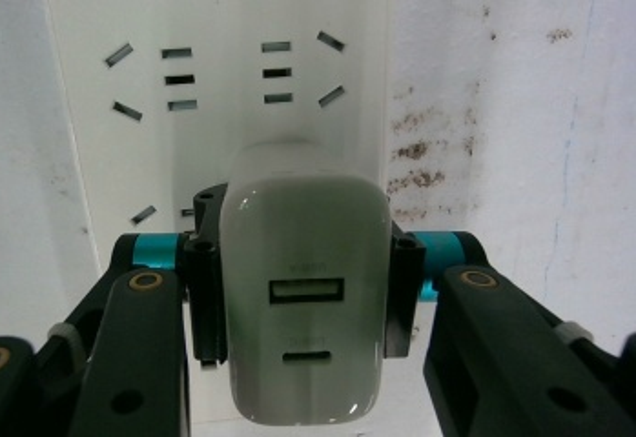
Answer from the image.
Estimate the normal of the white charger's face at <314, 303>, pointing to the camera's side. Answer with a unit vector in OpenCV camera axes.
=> (0.17, 0.28, -0.94)
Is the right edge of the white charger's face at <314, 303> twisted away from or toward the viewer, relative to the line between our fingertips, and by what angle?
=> 0 degrees.
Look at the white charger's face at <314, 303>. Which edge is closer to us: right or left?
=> Left.
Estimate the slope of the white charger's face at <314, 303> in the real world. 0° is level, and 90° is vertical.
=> 4 degrees.
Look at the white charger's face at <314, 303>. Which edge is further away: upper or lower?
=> Lower.
